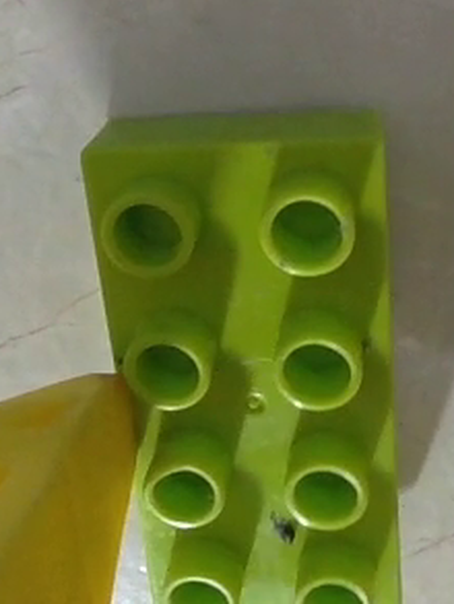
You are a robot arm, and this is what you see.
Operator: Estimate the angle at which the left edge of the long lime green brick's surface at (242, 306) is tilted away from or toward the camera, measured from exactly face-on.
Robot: 2° away
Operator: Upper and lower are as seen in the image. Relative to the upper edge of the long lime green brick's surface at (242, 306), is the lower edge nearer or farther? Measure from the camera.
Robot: farther
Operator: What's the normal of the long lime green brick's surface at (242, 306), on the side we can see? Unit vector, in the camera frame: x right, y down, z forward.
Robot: (-0.05, 0.48, -0.88)
